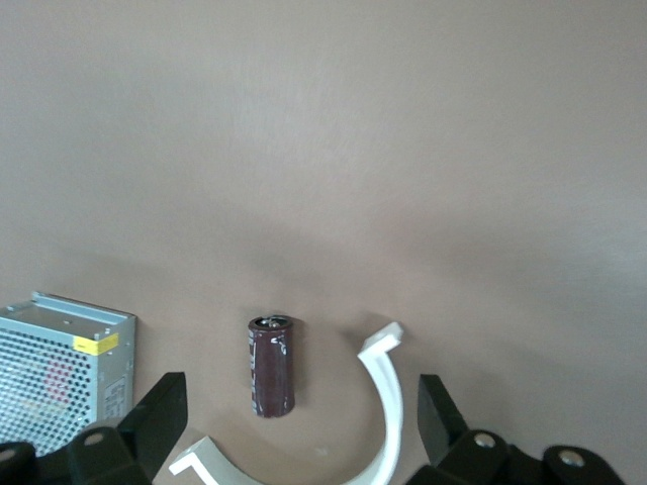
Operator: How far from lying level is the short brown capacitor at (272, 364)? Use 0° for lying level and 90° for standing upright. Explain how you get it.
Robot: Ends: upper (270, 315); lower (274, 417)
Axis, lower to upper (right, down, forward): x=-0.02, y=-1.00, z=-0.08
Up: x=-0.24, y=0.15, z=-0.96
Result: 4 deg.
